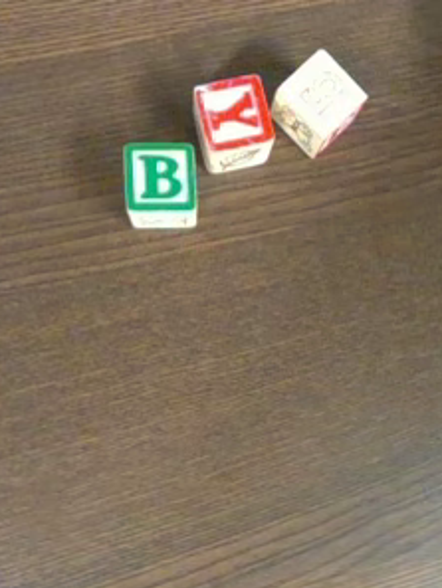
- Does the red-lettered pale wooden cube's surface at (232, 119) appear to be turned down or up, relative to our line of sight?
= up
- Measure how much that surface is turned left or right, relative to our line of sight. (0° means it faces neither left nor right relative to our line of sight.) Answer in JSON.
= {"direction": "right", "degrees": 3}
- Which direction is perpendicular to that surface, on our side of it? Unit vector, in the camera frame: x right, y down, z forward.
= x=0.03, y=-0.12, z=-0.99
